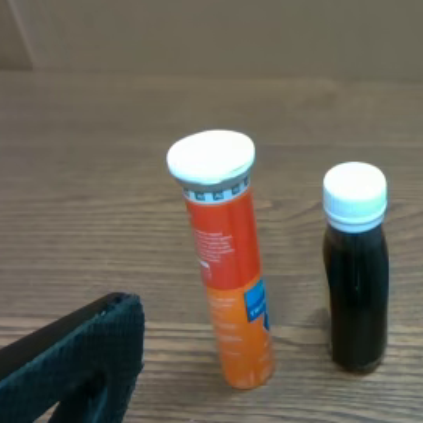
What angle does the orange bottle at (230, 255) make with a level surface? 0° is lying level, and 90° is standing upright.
88°
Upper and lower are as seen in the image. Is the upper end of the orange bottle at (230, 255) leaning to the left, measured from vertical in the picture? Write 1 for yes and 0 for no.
1
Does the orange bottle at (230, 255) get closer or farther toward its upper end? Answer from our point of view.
closer
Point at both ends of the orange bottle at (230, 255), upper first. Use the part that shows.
(212, 130) and (250, 388)
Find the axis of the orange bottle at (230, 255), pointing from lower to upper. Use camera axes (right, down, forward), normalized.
x=-0.14, y=-0.79, z=-0.60
